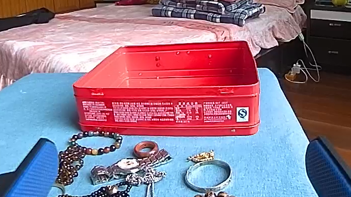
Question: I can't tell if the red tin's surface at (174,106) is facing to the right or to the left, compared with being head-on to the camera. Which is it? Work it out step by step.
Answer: Normal (right, down, forward): [-0.15, 0.38, -0.91]
Result: Left

